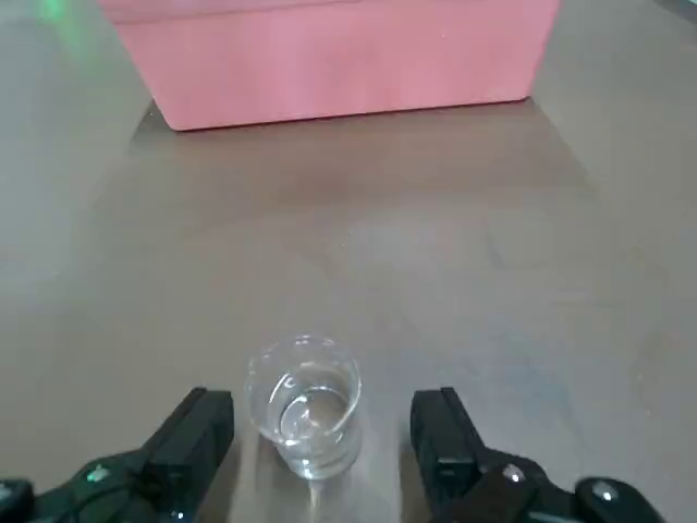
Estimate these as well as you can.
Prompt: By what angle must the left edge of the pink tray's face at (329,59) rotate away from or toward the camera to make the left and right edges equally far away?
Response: 0°

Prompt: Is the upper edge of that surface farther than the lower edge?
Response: no

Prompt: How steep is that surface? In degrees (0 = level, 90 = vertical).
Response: 85°

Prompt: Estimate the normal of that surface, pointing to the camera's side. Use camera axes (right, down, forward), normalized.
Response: (0.04, 0.80, -0.60)

